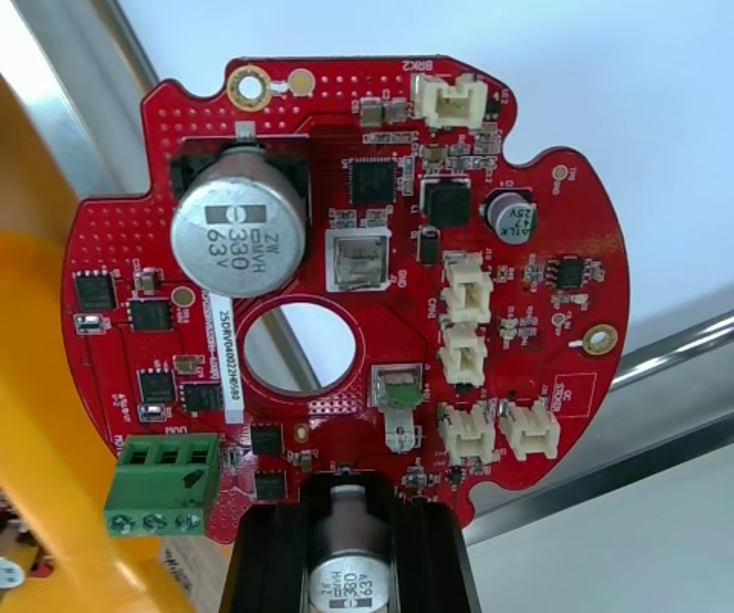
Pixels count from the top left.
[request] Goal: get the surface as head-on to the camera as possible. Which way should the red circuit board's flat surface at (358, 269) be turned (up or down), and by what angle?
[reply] Turn it up by 23°
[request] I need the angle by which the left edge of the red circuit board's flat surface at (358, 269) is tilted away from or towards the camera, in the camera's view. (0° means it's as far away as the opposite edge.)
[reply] Towards by 3°
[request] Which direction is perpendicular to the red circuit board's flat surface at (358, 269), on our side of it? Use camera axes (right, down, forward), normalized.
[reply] x=0.06, y=0.45, z=-0.89
